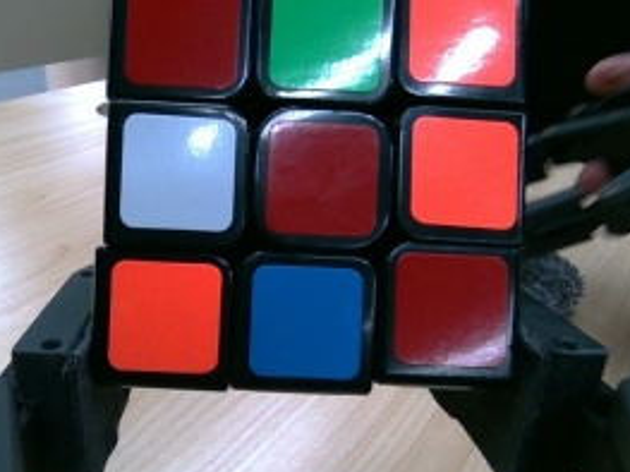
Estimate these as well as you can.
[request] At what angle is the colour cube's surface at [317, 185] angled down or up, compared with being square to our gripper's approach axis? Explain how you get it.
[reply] Normal (right, down, forward): x=0.17, y=-0.07, z=-0.98
Fingers: x=-0.16, y=-0.21, z=0.97
Result: up by 16 degrees
